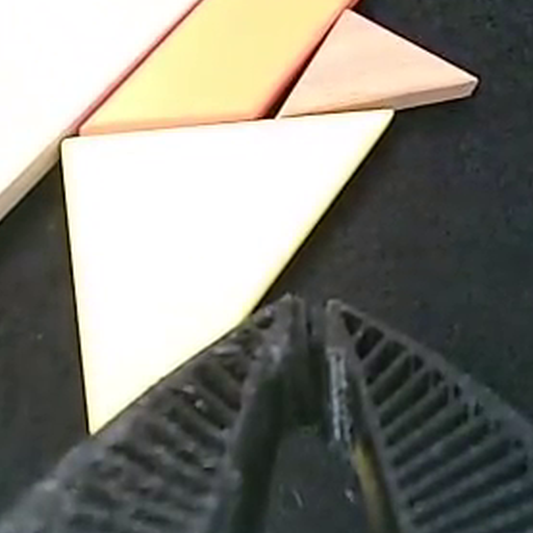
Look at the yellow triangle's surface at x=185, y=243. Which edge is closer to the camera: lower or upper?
The lower edge.
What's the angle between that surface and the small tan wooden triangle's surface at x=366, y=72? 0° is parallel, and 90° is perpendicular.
2°.
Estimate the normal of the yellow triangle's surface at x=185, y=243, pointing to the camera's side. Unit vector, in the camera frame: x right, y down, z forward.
(0.14, -0.30, -0.94)
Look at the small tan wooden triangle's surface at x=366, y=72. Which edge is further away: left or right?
The right edge.
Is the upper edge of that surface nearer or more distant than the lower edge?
More distant.
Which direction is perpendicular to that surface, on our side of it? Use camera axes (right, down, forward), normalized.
(0.15, -0.26, -0.95)
